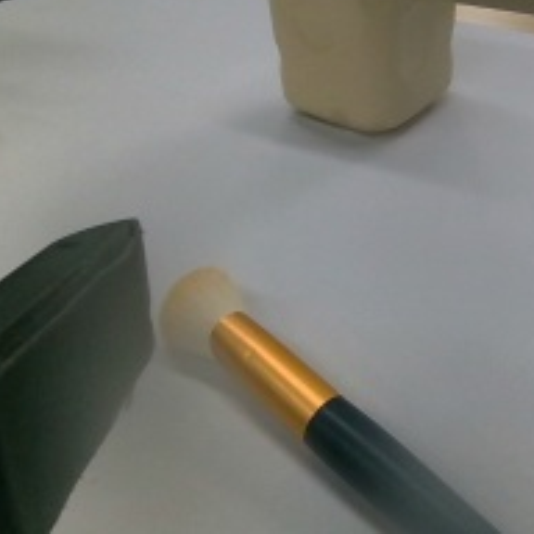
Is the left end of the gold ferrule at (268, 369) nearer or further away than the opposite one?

Further away.

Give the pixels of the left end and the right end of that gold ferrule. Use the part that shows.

(219, 323) and (318, 415)

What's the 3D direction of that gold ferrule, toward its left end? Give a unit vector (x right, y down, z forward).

x=-0.62, y=-0.49, z=0.61

